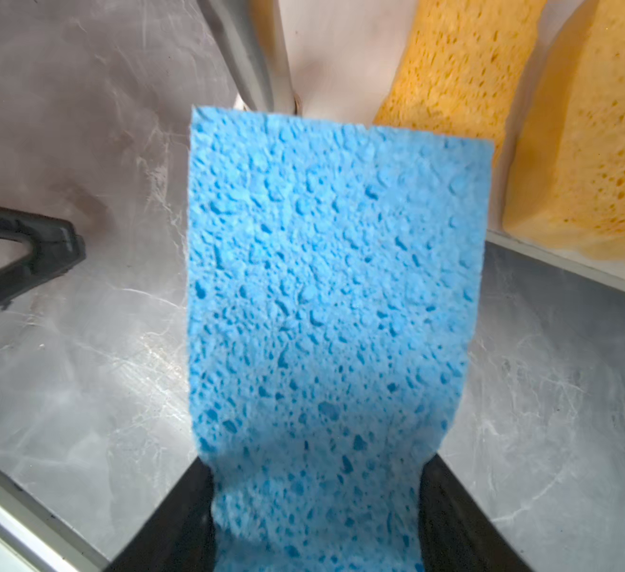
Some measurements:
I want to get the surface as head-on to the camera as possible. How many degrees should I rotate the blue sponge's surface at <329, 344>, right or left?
turn it left by 3 degrees

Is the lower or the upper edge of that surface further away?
lower

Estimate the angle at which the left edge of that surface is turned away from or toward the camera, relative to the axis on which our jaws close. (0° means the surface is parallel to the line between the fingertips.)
toward by 1 degree

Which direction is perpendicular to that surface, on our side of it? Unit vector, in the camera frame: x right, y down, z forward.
(-0.01, 0.12, -0.99)

